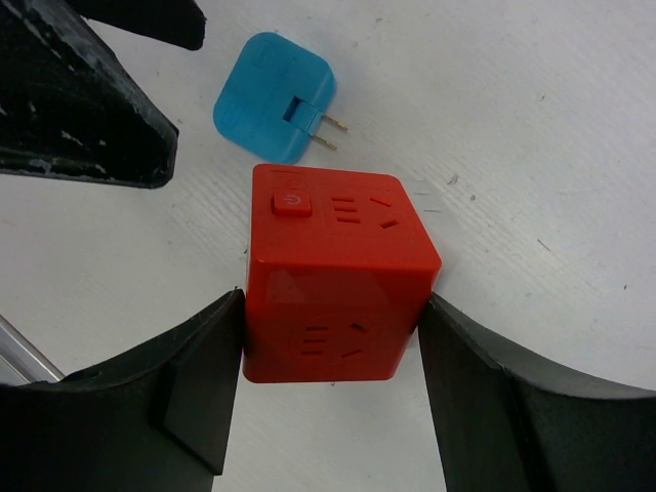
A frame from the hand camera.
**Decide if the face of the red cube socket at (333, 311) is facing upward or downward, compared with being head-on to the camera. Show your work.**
Normal (right, down, forward): (0.12, 0.58, -0.81)
Result: Down

